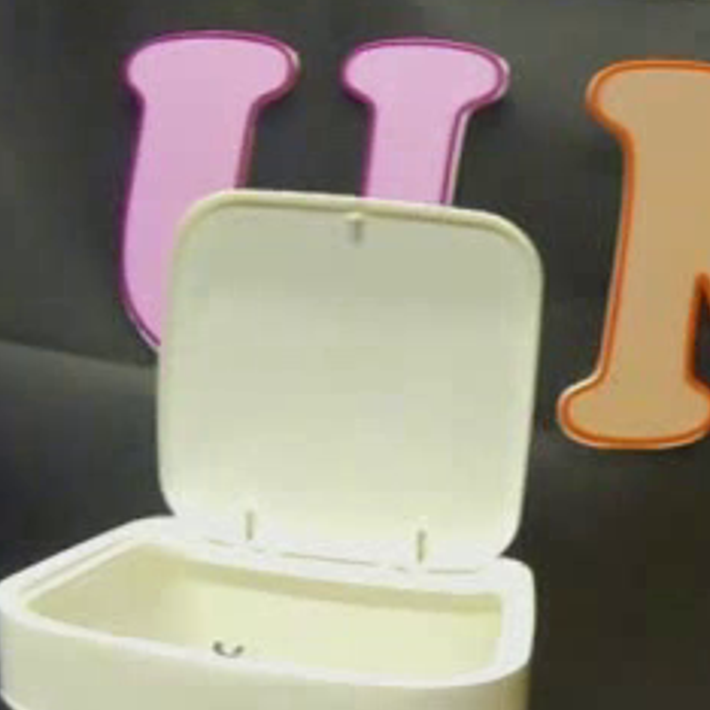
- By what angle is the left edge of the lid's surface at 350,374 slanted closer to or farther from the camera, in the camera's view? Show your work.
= Normal (right, down, forward): [-0.11, 0.13, -0.98]
Result: 7 degrees farther from the camera
